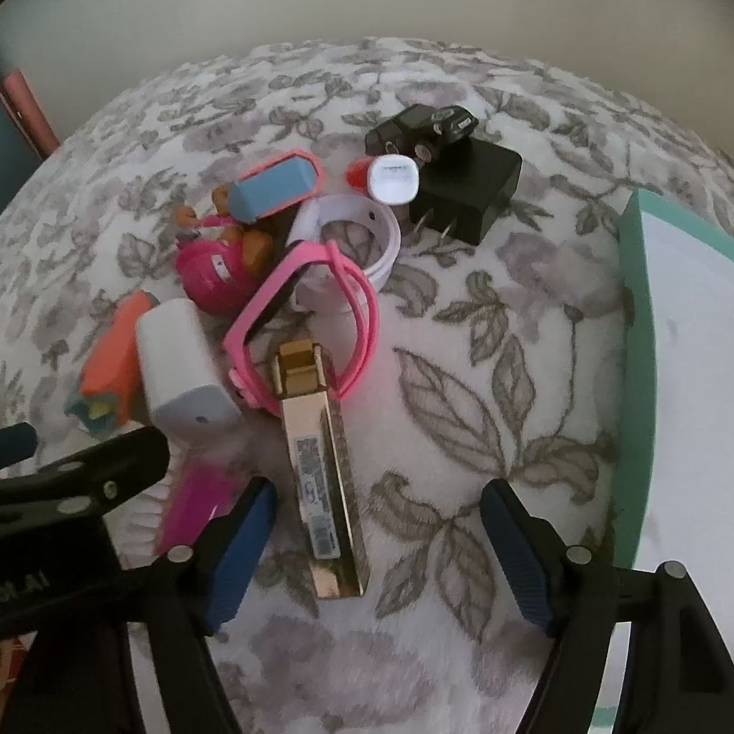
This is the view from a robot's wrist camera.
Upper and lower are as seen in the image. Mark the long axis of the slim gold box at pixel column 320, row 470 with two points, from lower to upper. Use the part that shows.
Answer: column 353, row 597 and column 294, row 340
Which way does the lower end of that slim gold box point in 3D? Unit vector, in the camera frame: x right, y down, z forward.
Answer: [0.22, 0.95, -0.21]
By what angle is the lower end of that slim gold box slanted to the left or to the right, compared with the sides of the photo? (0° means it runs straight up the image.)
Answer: 13 degrees right
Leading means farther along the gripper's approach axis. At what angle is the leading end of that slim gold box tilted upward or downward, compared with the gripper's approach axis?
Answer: 66 degrees up
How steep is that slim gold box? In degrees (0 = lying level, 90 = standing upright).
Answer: 12 degrees
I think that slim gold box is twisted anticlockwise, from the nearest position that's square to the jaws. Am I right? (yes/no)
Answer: Yes
